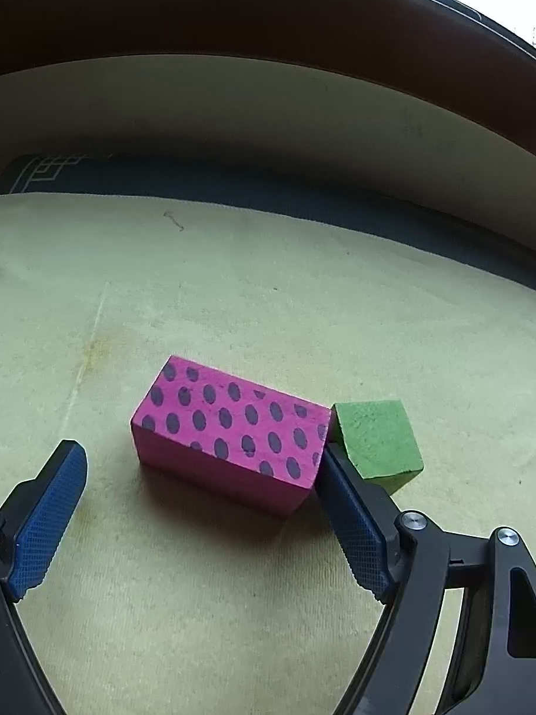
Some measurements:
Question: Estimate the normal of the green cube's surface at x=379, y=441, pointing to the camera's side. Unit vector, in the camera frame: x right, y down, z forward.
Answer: [0.17, -0.62, -0.77]

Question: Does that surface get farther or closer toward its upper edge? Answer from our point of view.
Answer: Farther.

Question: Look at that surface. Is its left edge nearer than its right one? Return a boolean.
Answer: True

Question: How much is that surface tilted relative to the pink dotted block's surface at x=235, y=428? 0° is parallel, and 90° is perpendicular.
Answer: 1 degree.

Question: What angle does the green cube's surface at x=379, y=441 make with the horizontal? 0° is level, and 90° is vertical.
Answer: 1 degree.

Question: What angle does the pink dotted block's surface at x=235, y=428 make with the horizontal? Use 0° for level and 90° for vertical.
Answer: 2 degrees.

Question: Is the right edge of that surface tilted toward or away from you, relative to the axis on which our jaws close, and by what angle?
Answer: 0 degrees.

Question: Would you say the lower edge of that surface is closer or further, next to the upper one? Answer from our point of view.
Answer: Closer.

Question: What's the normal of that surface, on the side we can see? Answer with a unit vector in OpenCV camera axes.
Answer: [0.16, -0.61, -0.77]

